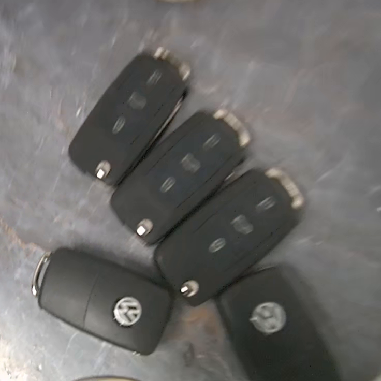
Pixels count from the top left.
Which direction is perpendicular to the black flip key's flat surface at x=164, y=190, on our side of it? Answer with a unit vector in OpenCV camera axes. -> [0.07, -0.26, -0.96]
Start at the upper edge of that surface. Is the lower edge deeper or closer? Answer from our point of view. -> closer
